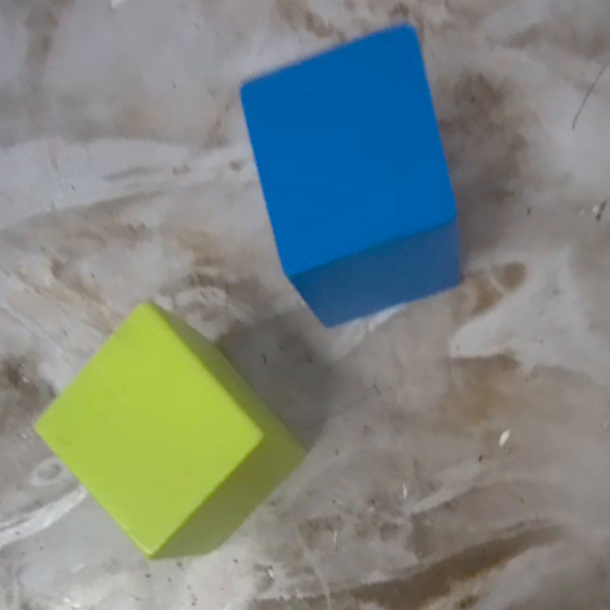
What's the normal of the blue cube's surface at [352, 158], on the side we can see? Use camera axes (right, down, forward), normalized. [-0.24, -0.28, -0.93]
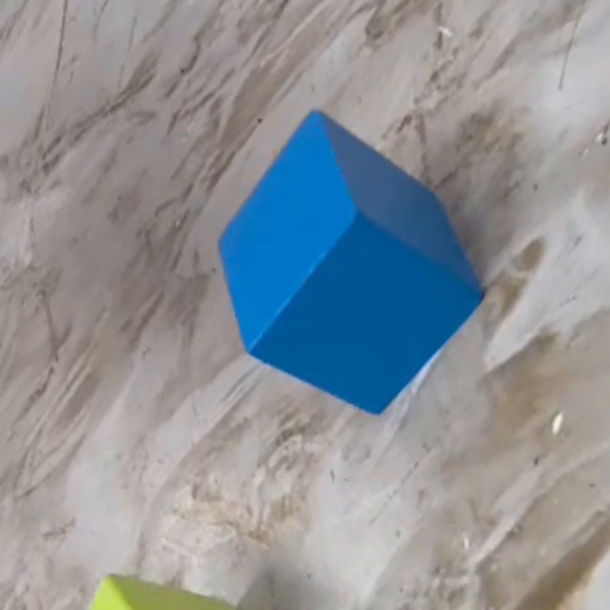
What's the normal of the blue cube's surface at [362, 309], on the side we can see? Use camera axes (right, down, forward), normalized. [0.22, 0.60, -0.77]
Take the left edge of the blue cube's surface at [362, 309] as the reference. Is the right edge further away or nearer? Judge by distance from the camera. Further away.
